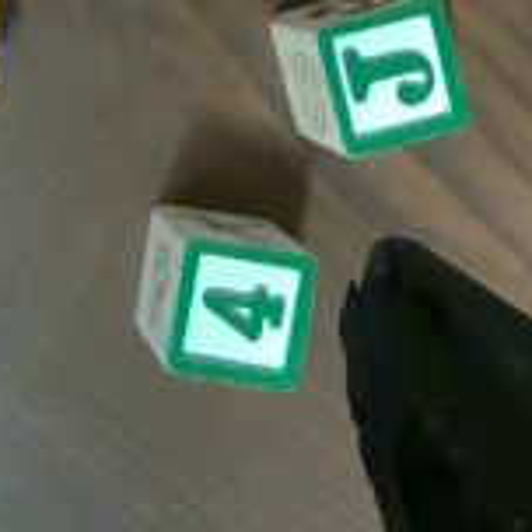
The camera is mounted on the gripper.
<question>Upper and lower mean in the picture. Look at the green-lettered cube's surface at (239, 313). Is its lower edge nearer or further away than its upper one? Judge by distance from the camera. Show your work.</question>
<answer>Normal (right, down, forward): x=0.29, y=0.25, z=-0.93
Result: further away</answer>
